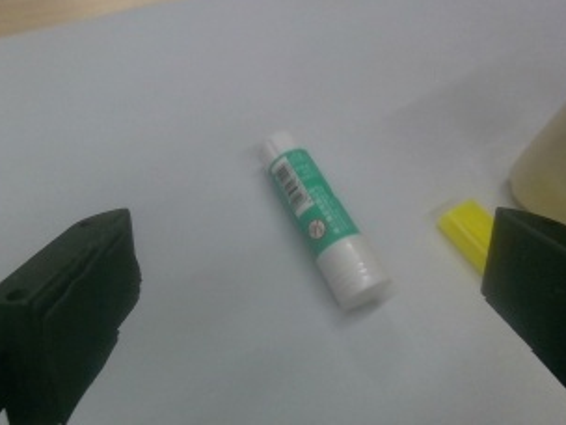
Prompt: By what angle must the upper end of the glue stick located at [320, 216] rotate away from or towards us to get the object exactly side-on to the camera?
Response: turn it towards us by 23°

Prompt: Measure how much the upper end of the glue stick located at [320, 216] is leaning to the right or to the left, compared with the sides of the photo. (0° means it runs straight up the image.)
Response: to the left by 31°

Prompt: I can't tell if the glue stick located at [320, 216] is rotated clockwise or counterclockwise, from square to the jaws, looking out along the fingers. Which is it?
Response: counterclockwise

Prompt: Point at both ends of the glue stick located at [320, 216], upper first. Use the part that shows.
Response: [272, 135] and [370, 301]

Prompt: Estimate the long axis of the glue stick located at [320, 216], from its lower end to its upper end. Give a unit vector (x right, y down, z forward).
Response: (-0.43, -0.80, 0.43)

